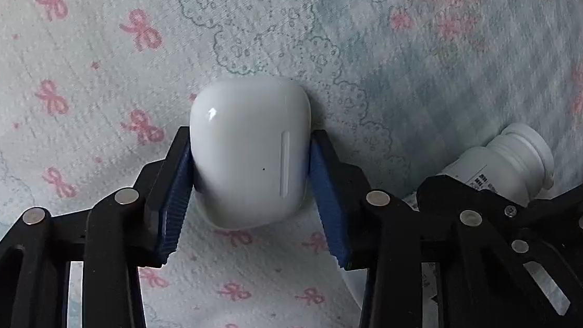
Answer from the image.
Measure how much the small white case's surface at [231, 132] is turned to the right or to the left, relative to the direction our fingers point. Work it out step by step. Normal (right, down, forward): x=0.20, y=0.51, z=-0.83
Fingers: x=-0.12, y=-0.57, z=0.82
Result: 5° right
